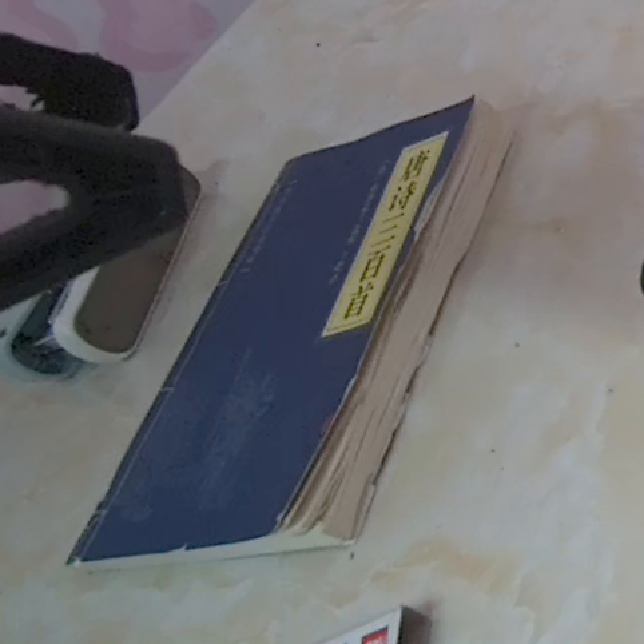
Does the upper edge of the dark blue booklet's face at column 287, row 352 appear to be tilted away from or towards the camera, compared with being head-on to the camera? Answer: Away from the camera
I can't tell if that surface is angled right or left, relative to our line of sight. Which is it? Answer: Left
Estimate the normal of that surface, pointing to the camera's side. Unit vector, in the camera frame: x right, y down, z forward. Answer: [-0.75, -0.47, -0.47]
